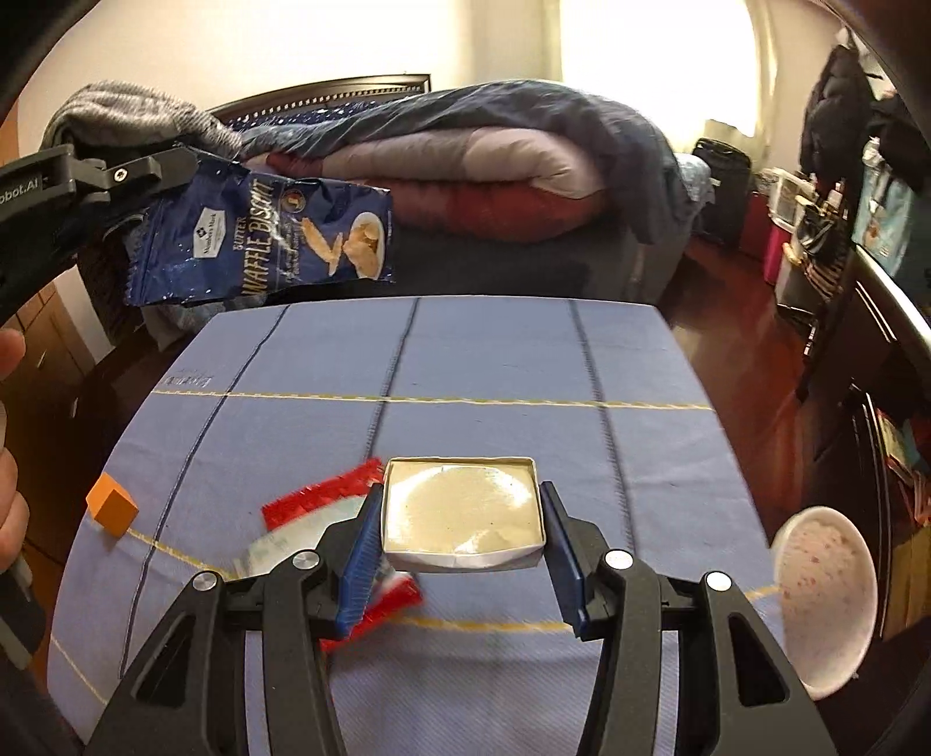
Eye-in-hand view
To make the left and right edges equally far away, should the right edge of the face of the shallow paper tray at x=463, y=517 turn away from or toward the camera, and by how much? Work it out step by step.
Normal (right, down, forward): (-0.01, -0.77, -0.64)
Result: Turn it 1° away from the camera.
